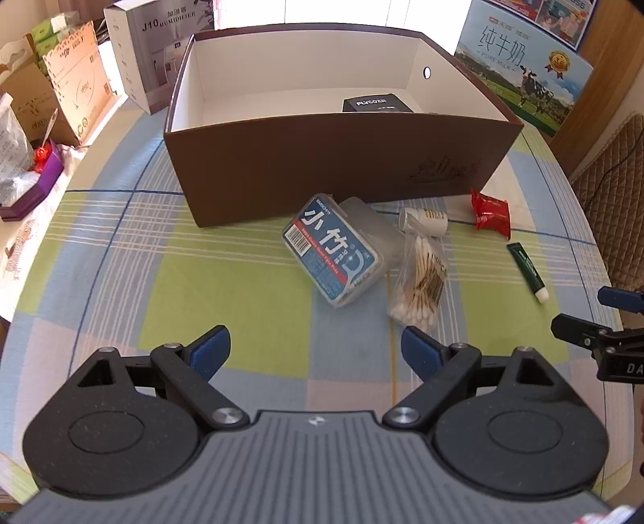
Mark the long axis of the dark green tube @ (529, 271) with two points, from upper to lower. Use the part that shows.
(511, 242) and (545, 301)

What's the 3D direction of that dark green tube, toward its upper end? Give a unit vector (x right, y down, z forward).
(-0.25, -0.81, 0.54)

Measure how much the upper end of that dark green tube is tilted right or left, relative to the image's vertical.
30 deg left

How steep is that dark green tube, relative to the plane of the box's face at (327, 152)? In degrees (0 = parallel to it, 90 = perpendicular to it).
82 deg

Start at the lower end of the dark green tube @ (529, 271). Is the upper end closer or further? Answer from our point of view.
further

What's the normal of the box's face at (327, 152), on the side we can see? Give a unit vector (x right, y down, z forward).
(0.23, 0.87, -0.43)

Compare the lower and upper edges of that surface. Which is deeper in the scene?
lower

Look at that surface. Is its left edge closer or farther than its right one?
closer

